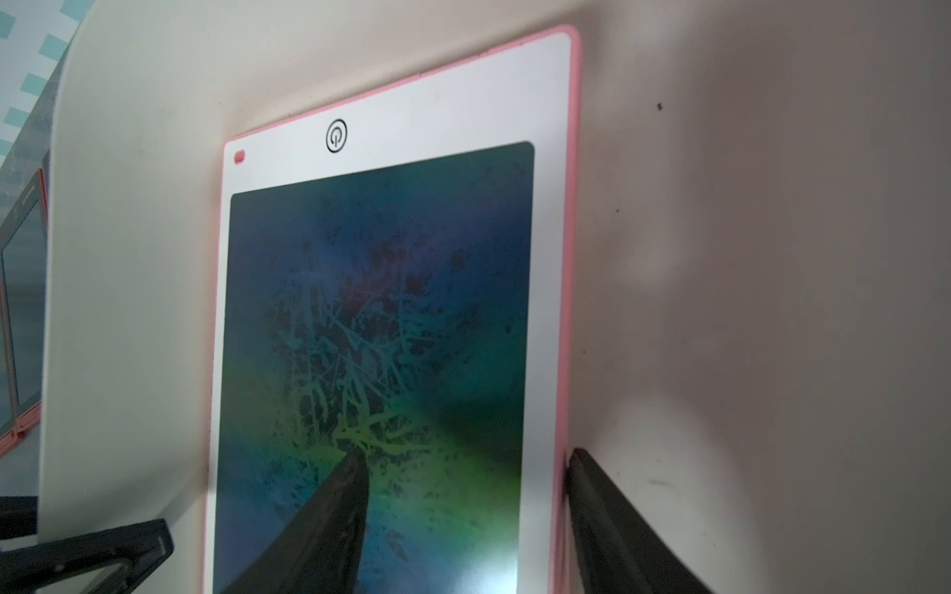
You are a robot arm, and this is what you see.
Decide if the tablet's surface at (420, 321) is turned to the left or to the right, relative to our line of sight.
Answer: Left.
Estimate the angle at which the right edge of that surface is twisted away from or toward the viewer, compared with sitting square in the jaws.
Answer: 25 degrees toward.
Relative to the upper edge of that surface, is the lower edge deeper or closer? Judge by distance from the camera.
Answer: Deeper.
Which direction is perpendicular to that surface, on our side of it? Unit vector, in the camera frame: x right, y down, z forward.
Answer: (-0.41, 0.07, -0.91)
